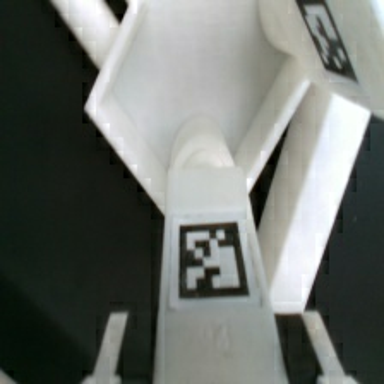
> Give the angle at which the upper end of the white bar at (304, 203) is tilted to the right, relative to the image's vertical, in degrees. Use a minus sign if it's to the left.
16
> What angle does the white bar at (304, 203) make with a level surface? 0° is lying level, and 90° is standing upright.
2°
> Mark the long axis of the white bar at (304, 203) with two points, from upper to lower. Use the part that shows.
(337, 90) and (273, 309)
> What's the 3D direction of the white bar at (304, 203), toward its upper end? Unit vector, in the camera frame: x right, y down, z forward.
x=0.36, y=-0.90, z=-0.26
